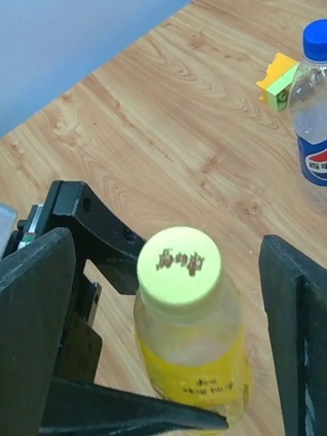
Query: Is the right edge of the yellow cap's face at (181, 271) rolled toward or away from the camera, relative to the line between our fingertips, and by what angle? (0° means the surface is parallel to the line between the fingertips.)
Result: 7° toward
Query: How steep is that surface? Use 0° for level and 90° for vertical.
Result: 8°
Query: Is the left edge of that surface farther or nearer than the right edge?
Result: farther
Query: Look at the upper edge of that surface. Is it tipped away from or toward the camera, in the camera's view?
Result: away
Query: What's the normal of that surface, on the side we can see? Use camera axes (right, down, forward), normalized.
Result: (-0.17, -0.49, -0.86)
